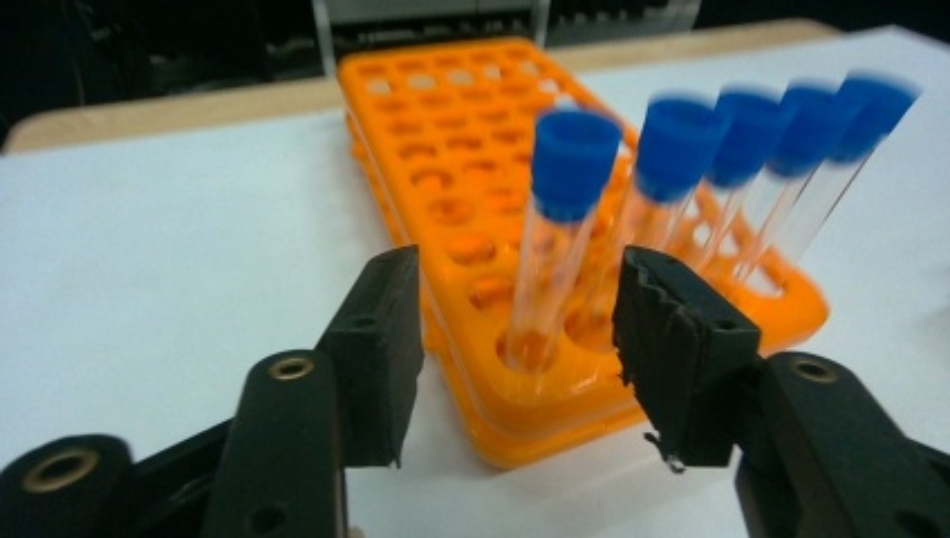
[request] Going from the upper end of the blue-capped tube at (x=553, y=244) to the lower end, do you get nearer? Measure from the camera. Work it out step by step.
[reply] Ends: lower (x=522, y=371); upper (x=586, y=111)
Axis, upper to lower (right, down, forward): x=-0.04, y=0.63, z=0.77
Result: No
